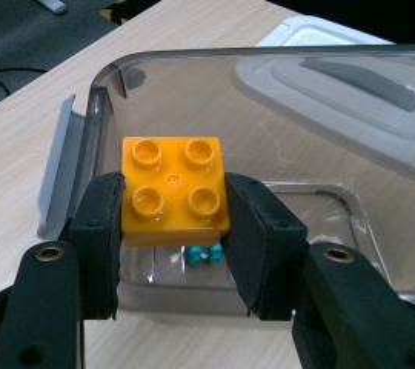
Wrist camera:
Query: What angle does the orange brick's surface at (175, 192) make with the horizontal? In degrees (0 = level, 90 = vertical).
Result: 9 deg
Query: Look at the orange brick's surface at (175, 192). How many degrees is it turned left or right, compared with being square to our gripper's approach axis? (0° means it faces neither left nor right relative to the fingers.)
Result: right by 2 deg
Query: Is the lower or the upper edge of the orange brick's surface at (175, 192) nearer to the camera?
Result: lower
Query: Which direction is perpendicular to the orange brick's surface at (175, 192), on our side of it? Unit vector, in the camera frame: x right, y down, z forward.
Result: x=0.19, y=-0.43, z=-0.88
